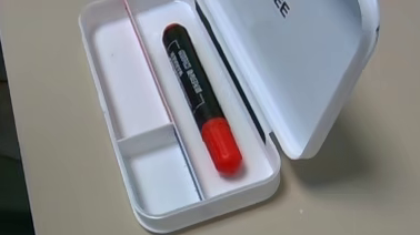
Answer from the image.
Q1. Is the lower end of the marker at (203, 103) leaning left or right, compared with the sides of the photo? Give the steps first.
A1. Ends: lower (234, 173); upper (170, 25)
Result: Right.

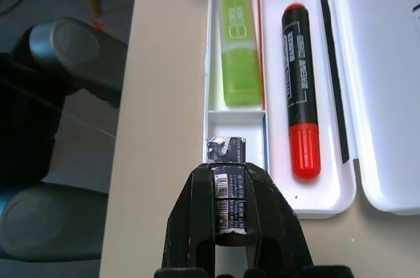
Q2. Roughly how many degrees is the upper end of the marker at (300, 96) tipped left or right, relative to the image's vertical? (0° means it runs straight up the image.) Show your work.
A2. Ends: upper (294, 3); lower (306, 180)
Result: Left by 4°.

